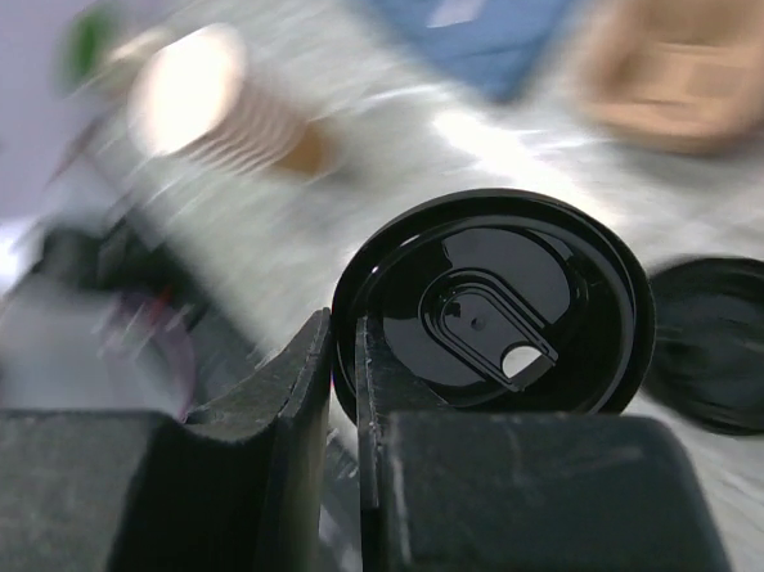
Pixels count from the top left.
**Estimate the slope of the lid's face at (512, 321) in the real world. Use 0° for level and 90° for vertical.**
42°.

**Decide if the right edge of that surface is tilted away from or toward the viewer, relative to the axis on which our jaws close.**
Toward.

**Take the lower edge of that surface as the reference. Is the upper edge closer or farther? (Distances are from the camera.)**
Closer.

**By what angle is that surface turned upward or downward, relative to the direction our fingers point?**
Up by 20°.

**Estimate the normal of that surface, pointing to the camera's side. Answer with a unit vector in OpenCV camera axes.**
[-0.13, 0.53, -0.84]

